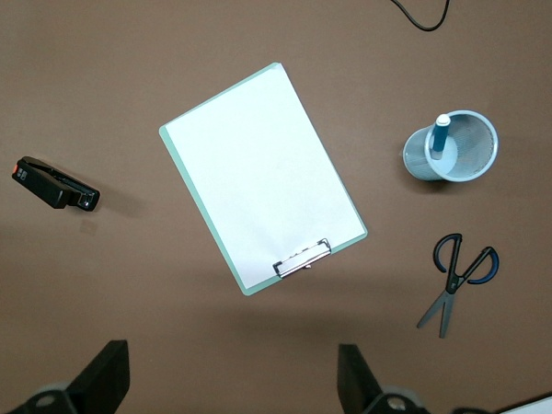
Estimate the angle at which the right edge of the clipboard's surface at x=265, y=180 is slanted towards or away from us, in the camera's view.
towards by 5 degrees
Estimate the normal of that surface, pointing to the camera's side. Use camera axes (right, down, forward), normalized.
[-0.06, 0.01, -1.00]
